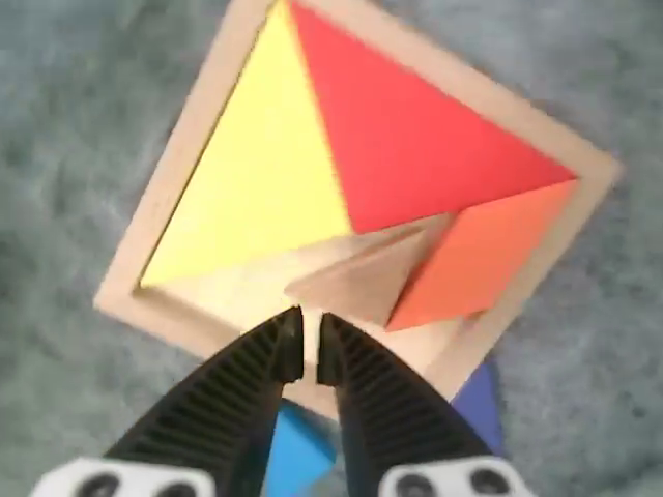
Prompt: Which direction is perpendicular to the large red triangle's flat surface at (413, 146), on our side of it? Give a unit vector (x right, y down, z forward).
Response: (0.02, 0.31, -0.95)

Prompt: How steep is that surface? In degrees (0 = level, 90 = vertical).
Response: 1 degree

